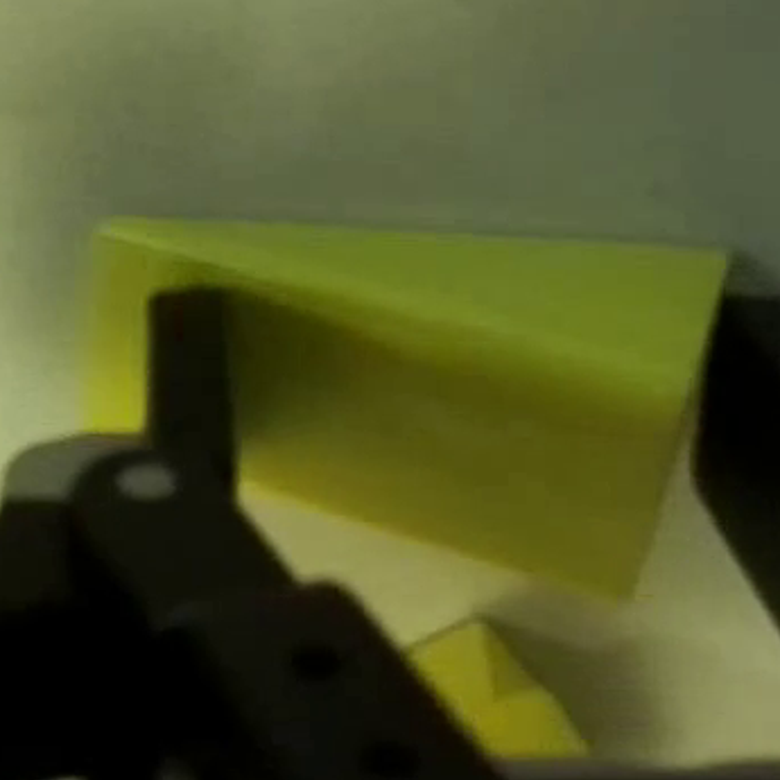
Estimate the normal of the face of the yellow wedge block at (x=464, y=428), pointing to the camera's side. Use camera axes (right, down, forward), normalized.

[-0.24, 0.61, -0.75]

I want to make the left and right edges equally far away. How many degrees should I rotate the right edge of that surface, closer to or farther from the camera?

turn it farther from the camera by 15°

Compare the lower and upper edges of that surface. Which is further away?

the lower edge

